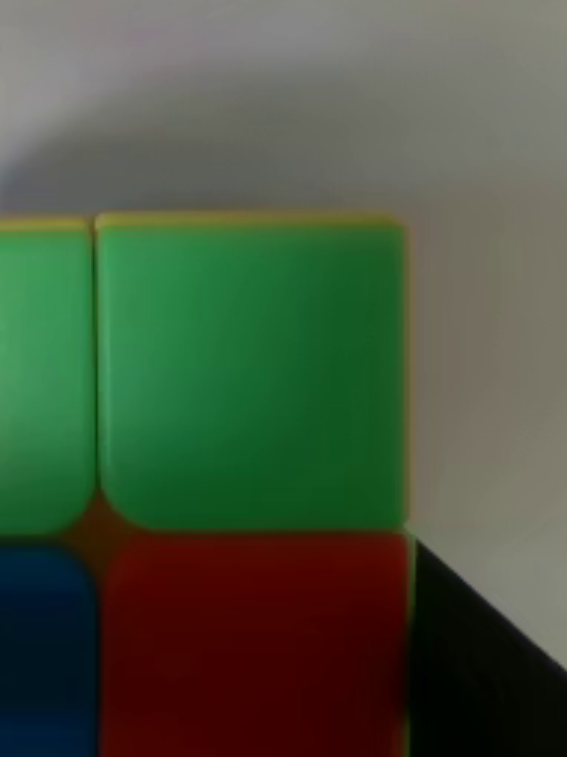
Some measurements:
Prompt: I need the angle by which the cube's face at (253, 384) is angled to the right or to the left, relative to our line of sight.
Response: 9 degrees to the right

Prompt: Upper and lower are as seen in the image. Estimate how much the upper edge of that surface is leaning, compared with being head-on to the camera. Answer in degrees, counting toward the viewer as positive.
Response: 5

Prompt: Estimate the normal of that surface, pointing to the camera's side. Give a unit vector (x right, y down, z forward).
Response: x=0.18, y=0.08, z=-0.98

